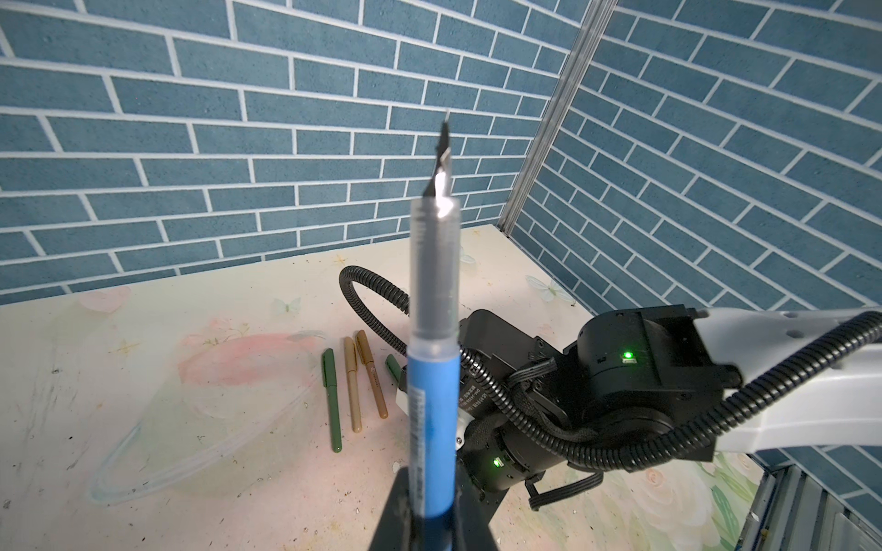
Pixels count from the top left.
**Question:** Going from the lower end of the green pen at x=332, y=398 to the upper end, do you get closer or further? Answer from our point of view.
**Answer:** Further.

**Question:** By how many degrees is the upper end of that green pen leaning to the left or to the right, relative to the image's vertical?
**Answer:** 6° left.

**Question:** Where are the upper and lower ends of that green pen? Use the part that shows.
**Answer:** x=327, y=348 and x=338, y=452

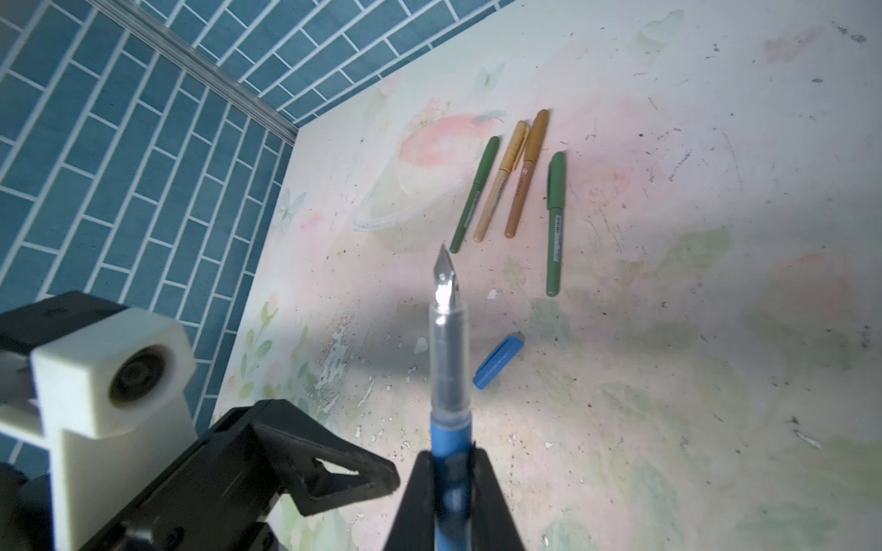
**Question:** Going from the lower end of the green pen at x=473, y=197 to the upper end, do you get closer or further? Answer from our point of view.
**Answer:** Further.

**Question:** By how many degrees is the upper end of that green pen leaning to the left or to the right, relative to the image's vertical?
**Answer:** 20° right.

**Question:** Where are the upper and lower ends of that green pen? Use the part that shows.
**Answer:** x=496, y=136 and x=453, y=253

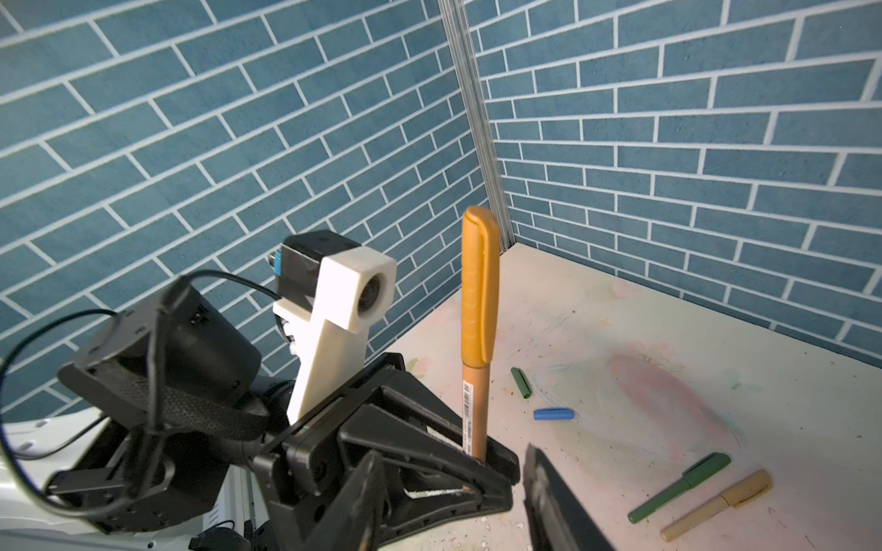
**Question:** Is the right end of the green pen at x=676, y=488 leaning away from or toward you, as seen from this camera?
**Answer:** Away.

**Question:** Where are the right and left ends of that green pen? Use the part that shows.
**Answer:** x=726, y=454 and x=629, y=520

